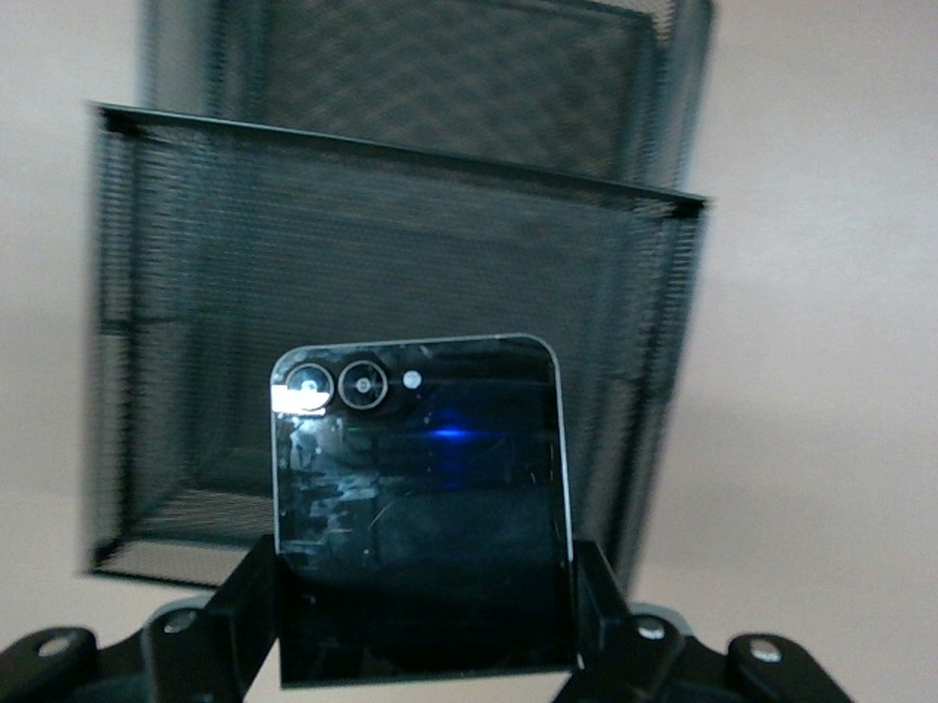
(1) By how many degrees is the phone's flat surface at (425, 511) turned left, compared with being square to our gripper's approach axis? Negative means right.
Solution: 0
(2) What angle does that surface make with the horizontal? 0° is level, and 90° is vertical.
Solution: 8 deg.
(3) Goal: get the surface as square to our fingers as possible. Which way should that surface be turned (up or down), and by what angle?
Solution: Turn it down by 6 deg.
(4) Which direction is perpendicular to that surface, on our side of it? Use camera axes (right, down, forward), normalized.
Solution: (-0.01, 0.01, -1.00)
